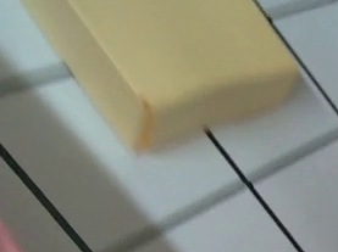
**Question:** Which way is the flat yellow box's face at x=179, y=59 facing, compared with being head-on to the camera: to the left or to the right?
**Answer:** right

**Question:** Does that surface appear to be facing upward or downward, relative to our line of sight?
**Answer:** up

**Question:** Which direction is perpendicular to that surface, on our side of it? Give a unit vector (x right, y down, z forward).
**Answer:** (0.17, -0.55, -0.81)

